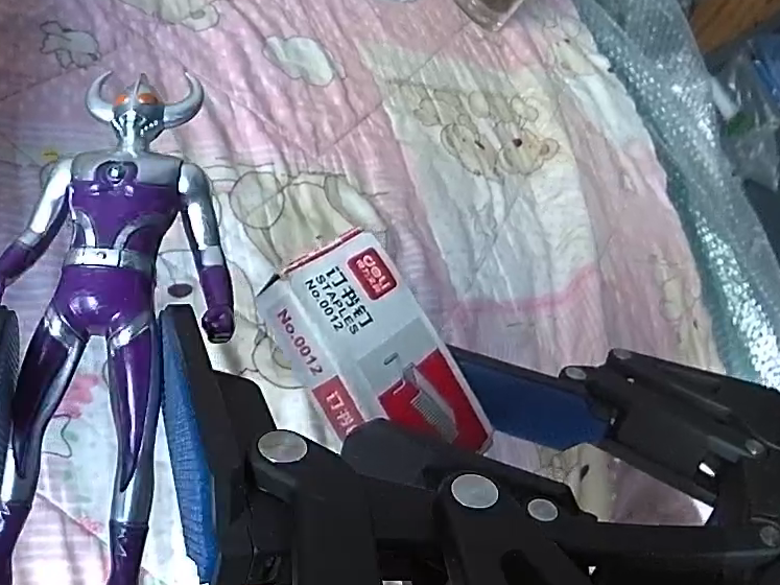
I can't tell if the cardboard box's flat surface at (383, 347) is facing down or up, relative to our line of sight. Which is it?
up
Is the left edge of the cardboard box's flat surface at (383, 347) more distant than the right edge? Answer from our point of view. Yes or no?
no
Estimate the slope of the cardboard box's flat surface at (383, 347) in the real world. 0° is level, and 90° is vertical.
1°
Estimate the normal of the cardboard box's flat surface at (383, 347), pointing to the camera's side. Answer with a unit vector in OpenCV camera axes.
x=0.60, y=-0.42, z=-0.68
